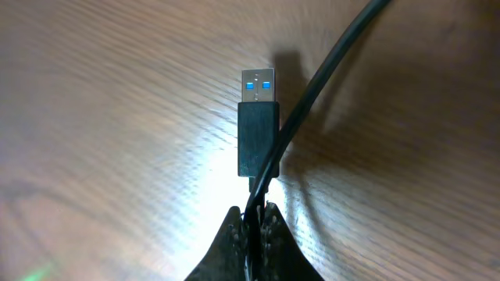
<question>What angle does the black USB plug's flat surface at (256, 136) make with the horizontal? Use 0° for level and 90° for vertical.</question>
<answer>11°</answer>
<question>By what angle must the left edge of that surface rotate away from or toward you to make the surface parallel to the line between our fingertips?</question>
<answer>Turn it toward me by 10°</answer>
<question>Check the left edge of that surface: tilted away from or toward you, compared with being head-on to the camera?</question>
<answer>Away</answer>
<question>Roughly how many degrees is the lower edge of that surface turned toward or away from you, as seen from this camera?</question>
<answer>Away by 5°</answer>
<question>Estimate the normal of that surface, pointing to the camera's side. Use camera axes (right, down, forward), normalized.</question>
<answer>(-0.17, 0.09, -0.98)</answer>
